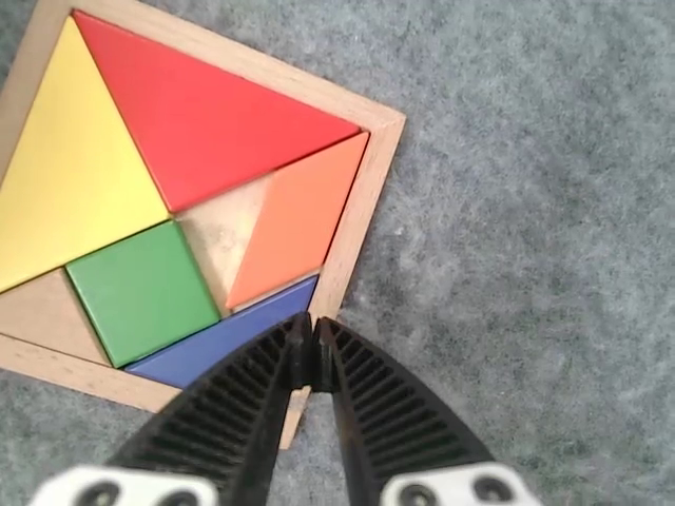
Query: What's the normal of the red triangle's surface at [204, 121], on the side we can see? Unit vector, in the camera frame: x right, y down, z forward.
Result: x=0.15, y=-0.01, z=-0.99
